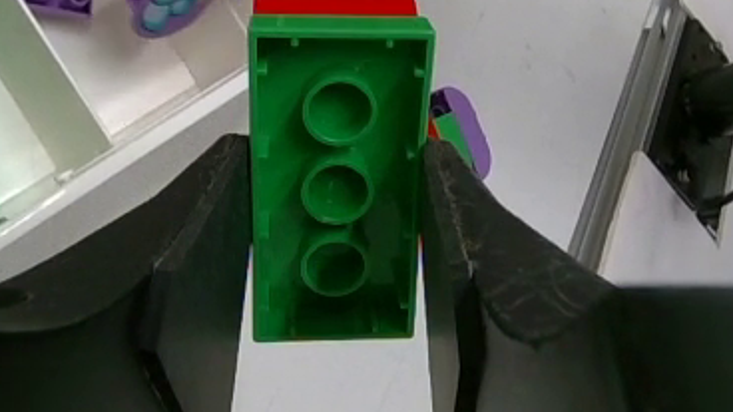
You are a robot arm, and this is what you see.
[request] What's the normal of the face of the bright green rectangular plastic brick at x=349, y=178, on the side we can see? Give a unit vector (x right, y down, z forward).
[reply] (0.08, 0.44, -0.90)
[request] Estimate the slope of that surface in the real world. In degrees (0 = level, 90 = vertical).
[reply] 48 deg.
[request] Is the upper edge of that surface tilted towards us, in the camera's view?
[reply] Yes.
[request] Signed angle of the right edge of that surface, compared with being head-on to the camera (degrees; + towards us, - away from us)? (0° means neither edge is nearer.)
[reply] -4
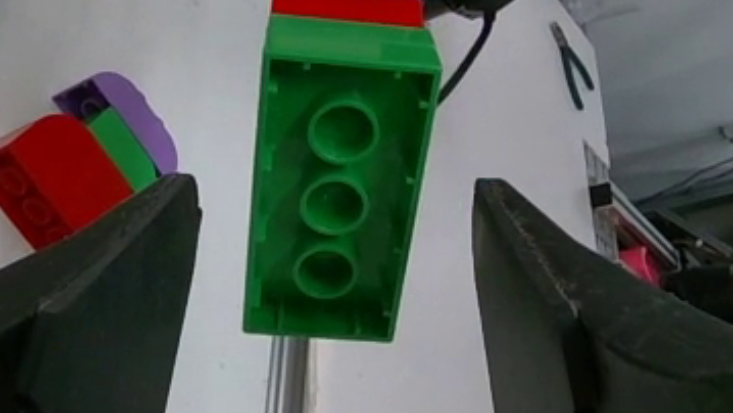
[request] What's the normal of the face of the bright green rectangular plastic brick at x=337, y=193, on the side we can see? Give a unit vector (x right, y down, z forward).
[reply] (0.02, 0.57, -0.82)
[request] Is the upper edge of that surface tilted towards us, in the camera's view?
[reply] Yes.
